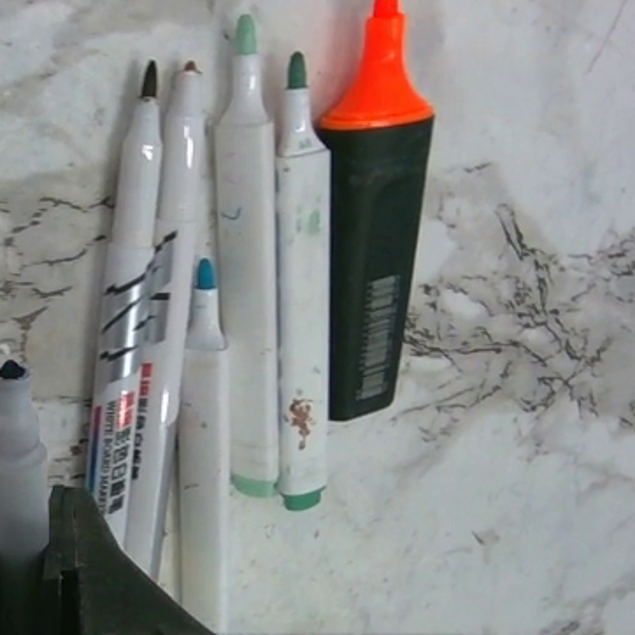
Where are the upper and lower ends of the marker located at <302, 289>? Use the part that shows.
<300, 52> and <303, 510>
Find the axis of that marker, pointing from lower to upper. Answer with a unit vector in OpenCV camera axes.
(-0.01, -0.94, -0.34)
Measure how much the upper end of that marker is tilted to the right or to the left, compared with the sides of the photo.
0°
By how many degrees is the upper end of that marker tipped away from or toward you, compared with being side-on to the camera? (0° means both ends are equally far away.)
19° toward
